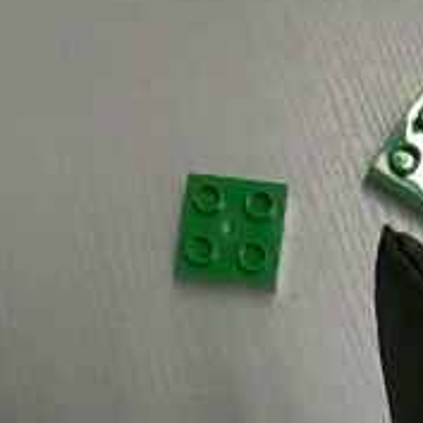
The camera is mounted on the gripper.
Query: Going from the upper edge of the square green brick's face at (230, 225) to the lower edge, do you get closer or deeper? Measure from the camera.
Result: Closer.
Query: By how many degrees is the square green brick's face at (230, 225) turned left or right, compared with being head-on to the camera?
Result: 5° left.
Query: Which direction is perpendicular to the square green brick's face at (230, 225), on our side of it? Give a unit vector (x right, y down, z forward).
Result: [-0.11, -0.18, -0.98]
